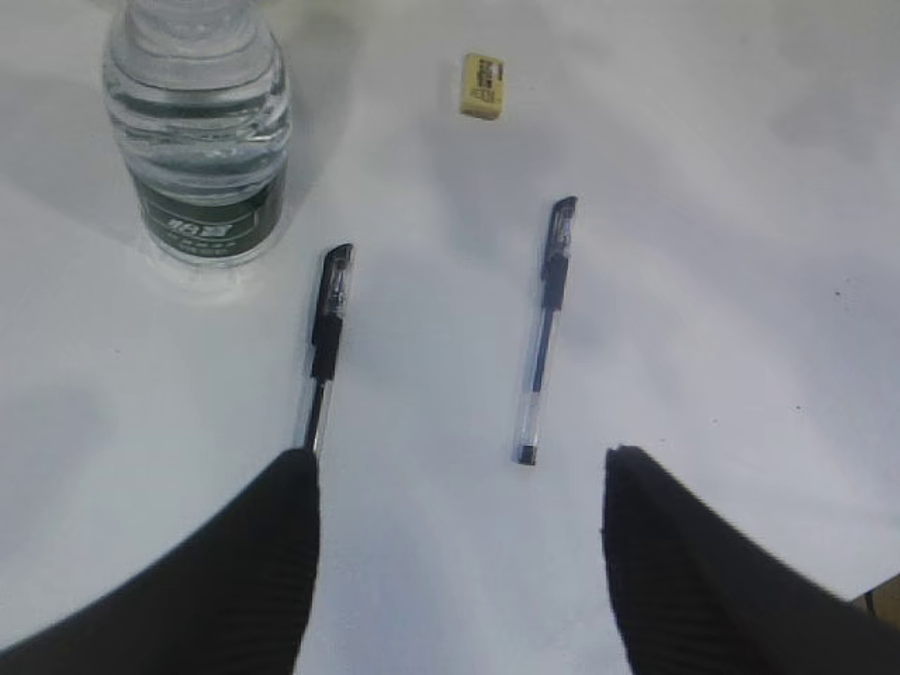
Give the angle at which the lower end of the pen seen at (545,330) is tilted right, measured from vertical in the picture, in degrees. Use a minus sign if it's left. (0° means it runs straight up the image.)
-9

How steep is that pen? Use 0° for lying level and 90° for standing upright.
3°

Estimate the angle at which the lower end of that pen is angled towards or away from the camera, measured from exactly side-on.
18° towards the camera

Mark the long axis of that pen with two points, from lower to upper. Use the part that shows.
(525,465) and (566,196)

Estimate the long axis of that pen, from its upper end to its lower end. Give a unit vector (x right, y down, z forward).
[-0.19, 0.95, -0.26]

